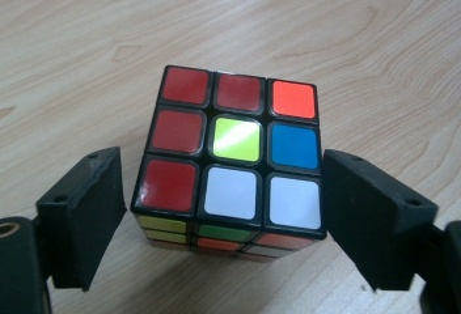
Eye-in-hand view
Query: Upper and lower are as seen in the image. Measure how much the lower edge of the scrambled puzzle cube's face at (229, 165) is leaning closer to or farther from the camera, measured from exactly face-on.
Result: closer to the camera by 22°
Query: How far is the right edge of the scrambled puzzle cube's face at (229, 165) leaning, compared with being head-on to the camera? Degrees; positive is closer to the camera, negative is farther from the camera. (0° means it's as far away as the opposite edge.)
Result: -10
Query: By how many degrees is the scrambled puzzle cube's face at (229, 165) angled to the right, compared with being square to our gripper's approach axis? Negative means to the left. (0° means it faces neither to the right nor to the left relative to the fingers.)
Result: 3
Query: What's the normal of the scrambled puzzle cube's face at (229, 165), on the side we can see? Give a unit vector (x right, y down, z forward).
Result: x=0.16, y=-0.39, z=-0.90
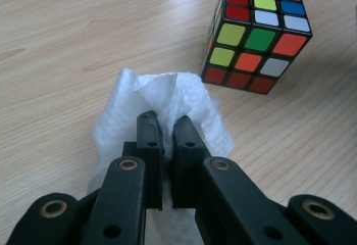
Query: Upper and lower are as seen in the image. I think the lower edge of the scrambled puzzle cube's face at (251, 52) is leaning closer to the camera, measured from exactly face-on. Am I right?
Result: no
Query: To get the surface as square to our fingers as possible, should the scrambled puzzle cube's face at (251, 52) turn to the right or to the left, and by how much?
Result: turn it to the right by 17°
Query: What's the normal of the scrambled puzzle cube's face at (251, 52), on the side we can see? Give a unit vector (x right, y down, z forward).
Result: x=-0.14, y=0.79, z=-0.59
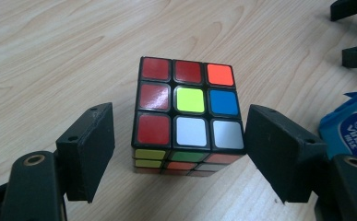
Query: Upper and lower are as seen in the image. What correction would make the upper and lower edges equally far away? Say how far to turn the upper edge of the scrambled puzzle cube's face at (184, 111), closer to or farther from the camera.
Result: turn it closer to the camera by 29°
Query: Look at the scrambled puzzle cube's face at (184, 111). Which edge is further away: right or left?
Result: the right edge
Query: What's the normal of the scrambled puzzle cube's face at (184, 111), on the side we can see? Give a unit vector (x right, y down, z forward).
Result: x=0.19, y=-0.47, z=-0.86
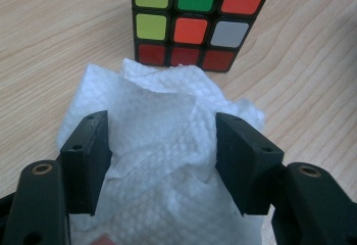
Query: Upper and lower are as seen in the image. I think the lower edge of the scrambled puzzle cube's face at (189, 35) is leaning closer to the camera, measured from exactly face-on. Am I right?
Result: no
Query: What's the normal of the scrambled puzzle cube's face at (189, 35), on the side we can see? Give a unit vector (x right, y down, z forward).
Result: x=-0.06, y=0.88, z=-0.46
